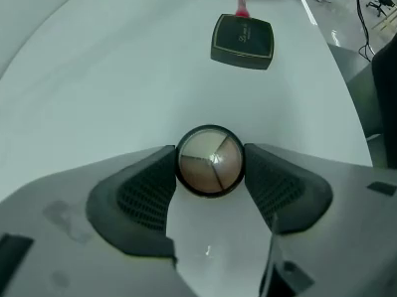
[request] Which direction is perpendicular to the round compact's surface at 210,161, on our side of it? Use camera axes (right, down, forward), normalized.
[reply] (-0.09, -0.13, -0.99)
